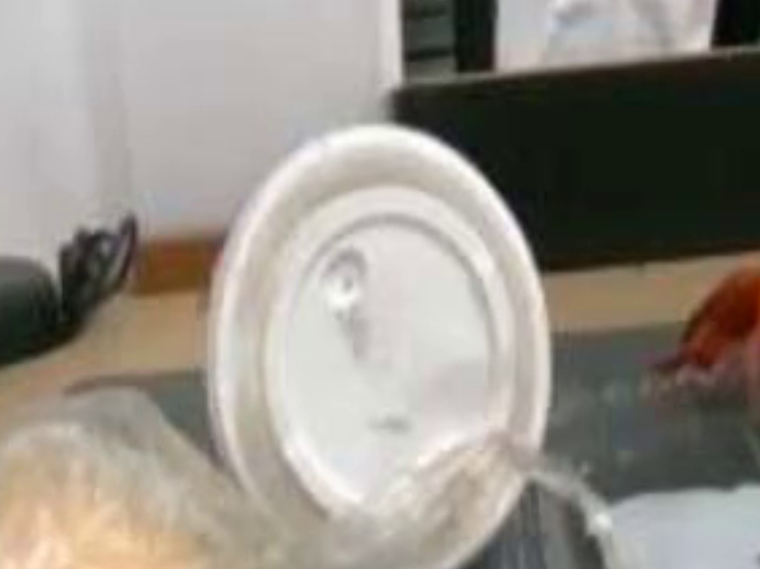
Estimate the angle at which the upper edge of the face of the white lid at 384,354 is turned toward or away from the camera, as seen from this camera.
away from the camera by 7°

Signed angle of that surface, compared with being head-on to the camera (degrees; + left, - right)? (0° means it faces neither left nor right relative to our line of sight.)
-12

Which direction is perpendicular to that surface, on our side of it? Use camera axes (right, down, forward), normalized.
x=0.21, y=-0.16, z=-0.96

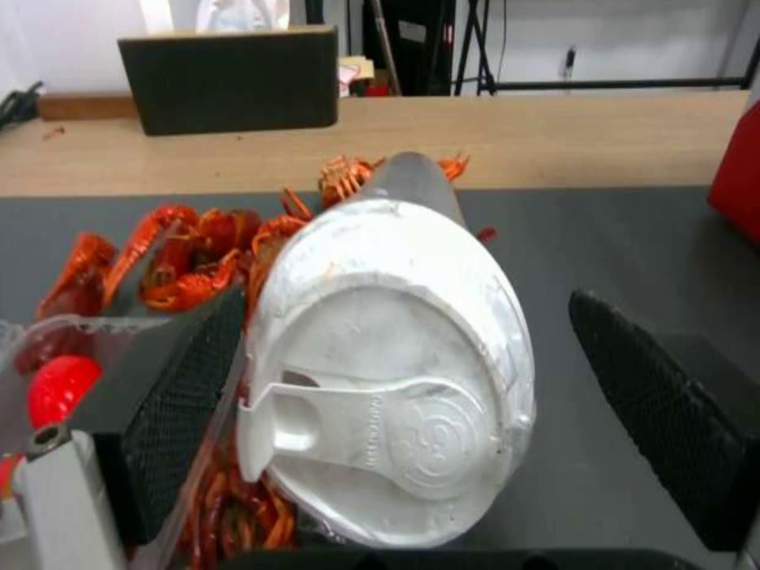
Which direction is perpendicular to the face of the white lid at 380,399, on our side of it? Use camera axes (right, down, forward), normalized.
x=-0.11, y=0.35, z=-0.93

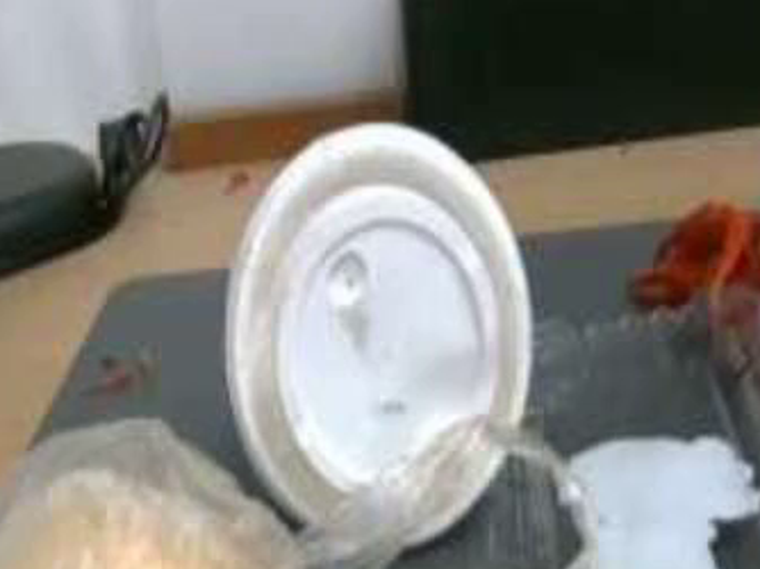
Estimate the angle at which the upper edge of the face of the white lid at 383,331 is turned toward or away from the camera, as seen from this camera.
away from the camera by 2°

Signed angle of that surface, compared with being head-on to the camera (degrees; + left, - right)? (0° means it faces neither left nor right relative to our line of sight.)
-10

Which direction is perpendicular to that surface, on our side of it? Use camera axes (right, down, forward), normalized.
x=0.17, y=-0.05, z=-0.98

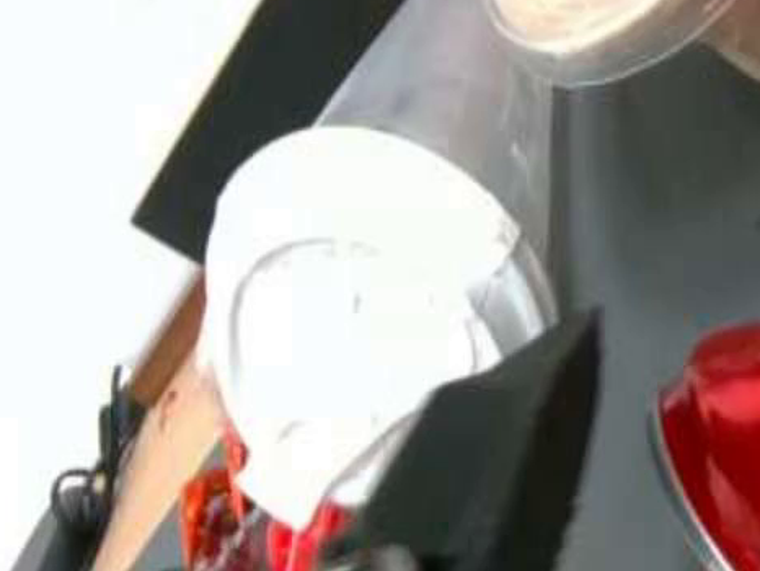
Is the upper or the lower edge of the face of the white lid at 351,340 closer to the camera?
the upper edge

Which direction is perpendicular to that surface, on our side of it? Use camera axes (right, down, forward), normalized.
x=-0.32, y=0.52, z=-0.79

